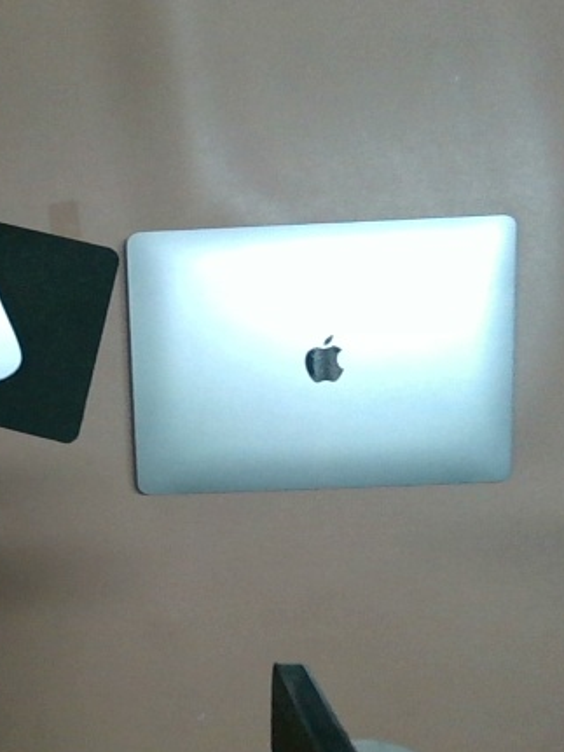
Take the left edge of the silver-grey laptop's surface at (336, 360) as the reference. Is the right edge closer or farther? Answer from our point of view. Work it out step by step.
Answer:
Normal (right, down, forward): [0.20, 0.04, -0.98]
Result: Farther
